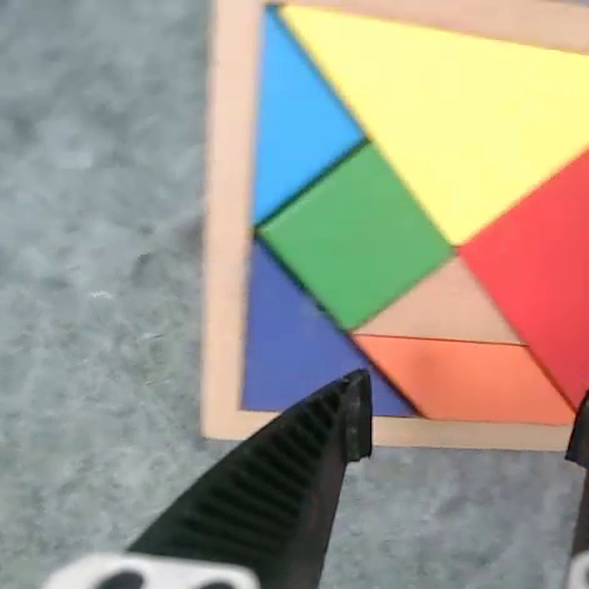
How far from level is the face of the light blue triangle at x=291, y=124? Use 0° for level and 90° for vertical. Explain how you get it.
Normal (right, down, forward): (-0.01, 0.33, -0.94)
Up: (0.01, 0.34, -0.94)
Result: 2°

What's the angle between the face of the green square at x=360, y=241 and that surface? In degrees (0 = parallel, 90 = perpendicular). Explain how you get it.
Normal (right, down, forward): (0.00, 0.35, -0.94)
Other normal: (-0.01, 0.33, -0.94)
Result: 2°

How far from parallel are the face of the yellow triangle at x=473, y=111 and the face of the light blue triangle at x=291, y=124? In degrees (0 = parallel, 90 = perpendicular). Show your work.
Normal (right, down, forward): (0.00, 0.33, -0.94)
Other normal: (-0.01, 0.33, -0.94)
Result: 1°

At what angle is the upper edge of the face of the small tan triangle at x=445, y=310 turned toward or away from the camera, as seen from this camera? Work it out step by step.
Normal (right, down, forward): (0.04, 0.34, -0.94)
Result: 22° toward the camera

